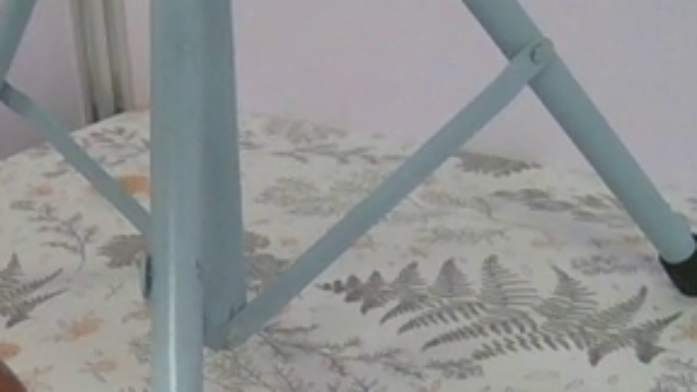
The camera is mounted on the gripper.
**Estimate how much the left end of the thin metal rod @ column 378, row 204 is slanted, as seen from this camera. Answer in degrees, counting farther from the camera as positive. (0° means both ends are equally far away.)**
-10

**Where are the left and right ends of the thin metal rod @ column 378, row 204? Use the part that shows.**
column 227, row 339 and column 551, row 48

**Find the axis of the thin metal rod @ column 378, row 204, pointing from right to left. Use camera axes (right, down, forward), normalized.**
(-0.73, 0.66, -0.15)

